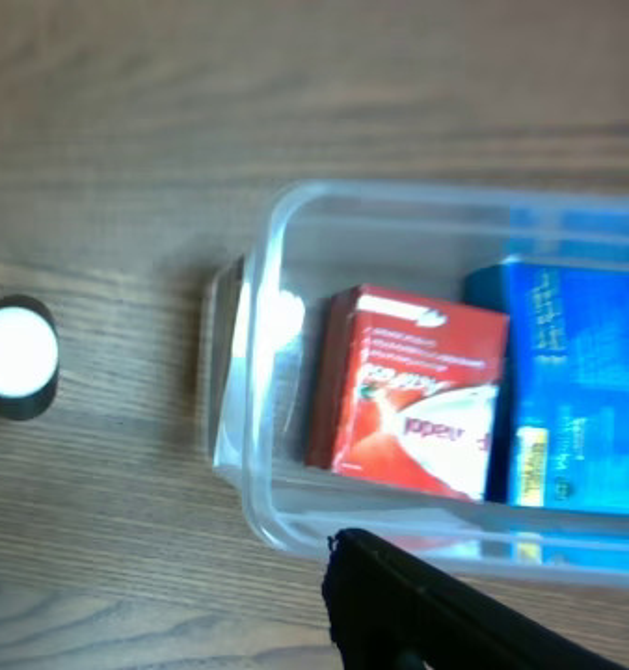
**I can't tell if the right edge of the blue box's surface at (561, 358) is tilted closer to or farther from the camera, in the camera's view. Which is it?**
Farther from the camera.

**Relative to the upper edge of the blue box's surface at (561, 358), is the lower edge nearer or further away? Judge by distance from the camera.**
Nearer.

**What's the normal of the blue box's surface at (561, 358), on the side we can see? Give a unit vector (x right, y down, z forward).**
(0.38, -0.16, -0.91)

